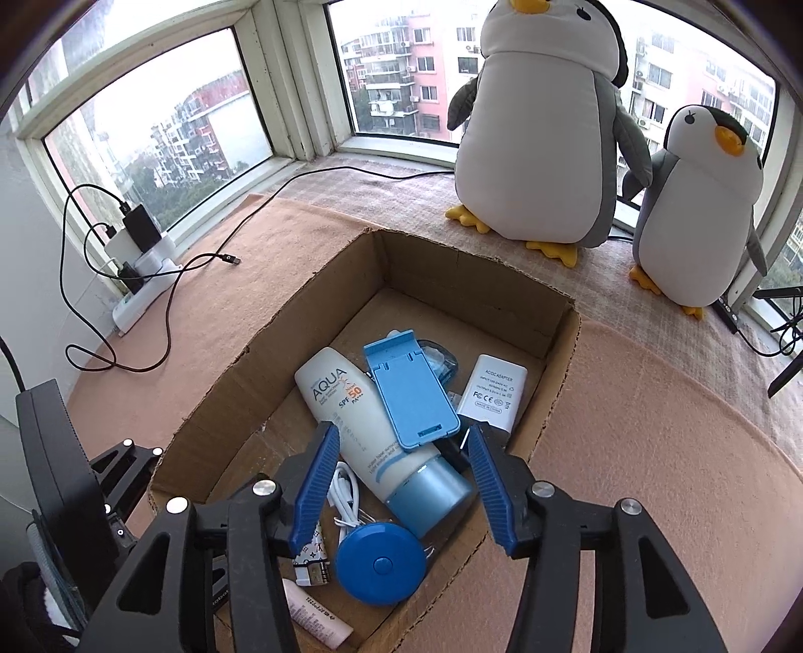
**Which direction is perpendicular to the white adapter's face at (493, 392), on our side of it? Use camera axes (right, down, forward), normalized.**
x=-0.11, y=-0.66, z=-0.74

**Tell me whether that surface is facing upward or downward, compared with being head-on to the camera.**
Upward.

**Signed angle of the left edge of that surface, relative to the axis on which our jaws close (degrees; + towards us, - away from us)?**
-6

